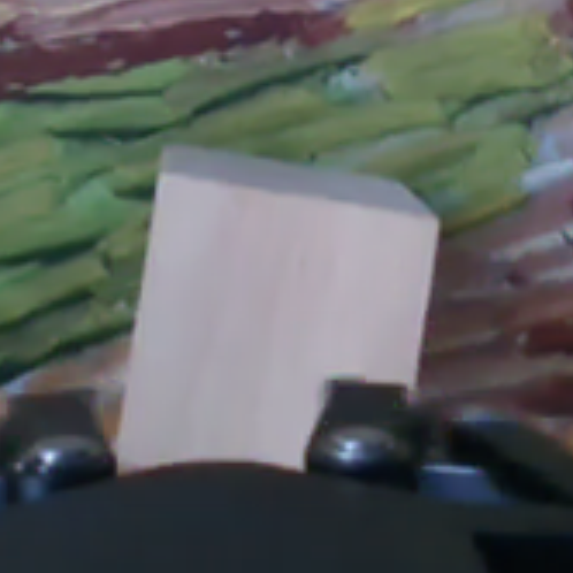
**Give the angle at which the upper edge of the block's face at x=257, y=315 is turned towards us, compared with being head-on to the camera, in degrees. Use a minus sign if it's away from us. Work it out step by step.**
Normal (right, down, forward): (0.03, 0.26, -0.96)
Result: 16

